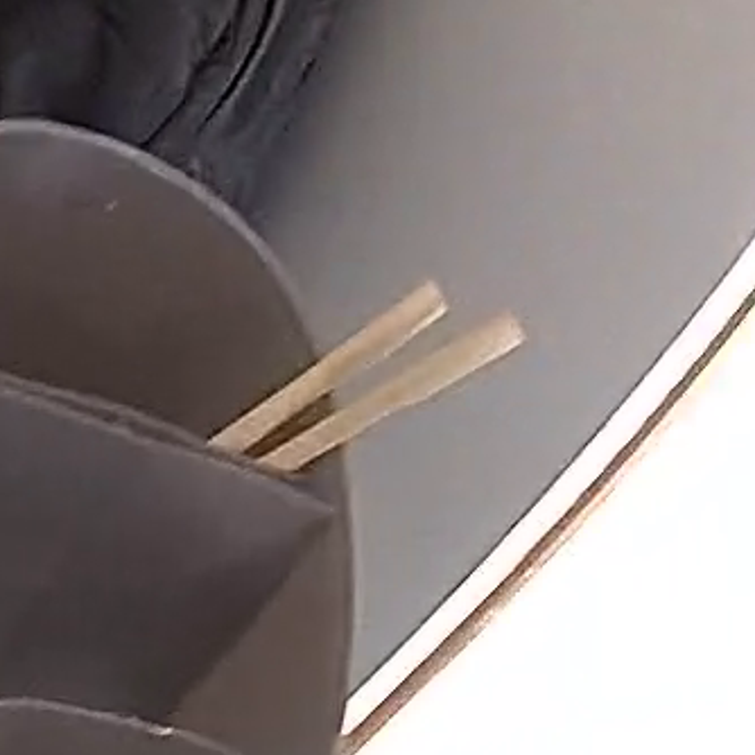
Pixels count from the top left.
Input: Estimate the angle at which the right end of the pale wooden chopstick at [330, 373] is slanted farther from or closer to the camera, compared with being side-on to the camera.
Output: farther from the camera by 5°
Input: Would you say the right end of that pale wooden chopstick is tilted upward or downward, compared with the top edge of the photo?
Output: upward
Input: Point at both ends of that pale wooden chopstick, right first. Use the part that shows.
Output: [442, 293] and [216, 452]
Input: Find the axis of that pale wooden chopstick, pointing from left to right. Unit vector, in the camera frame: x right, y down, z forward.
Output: x=0.83, y=-0.55, z=0.11
